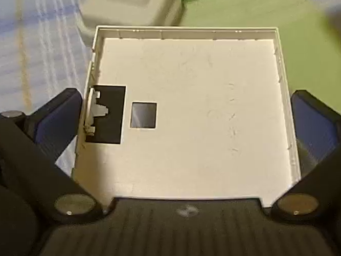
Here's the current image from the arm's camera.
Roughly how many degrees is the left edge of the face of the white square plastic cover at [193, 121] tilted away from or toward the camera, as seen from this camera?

1° away

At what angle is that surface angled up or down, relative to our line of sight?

23° up

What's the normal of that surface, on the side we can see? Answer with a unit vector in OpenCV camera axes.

x=-0.07, y=-0.37, z=-0.92

